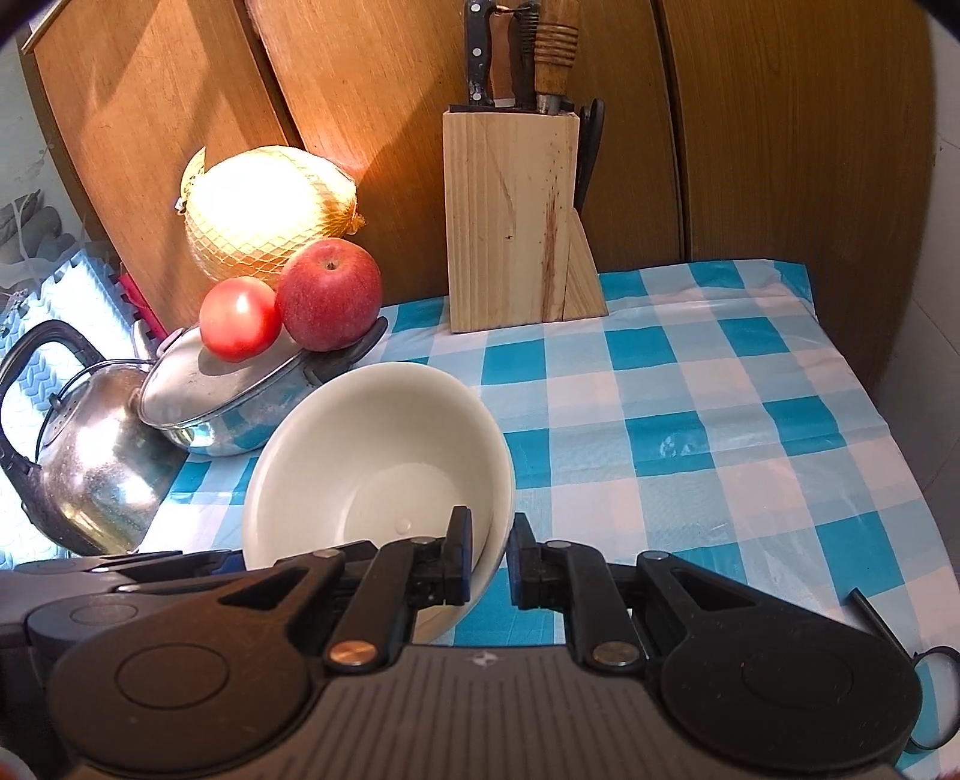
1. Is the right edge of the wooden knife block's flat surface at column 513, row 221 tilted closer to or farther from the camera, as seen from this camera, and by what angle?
2 deg closer to the camera
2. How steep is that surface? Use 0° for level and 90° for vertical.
89 deg
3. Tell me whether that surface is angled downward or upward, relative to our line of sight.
Downward
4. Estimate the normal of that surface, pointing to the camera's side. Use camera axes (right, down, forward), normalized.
[-0.10, 0.65, -0.75]
